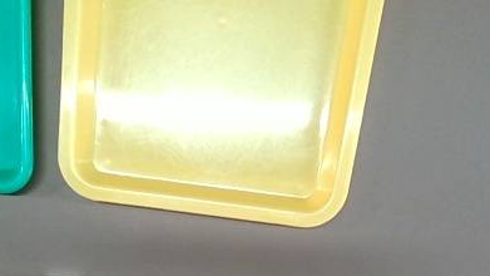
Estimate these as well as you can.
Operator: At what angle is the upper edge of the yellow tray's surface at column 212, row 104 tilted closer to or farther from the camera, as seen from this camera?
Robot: farther from the camera by 6 deg
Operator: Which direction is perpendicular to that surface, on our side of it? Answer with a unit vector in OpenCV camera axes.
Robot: x=0.04, y=-0.05, z=-1.00
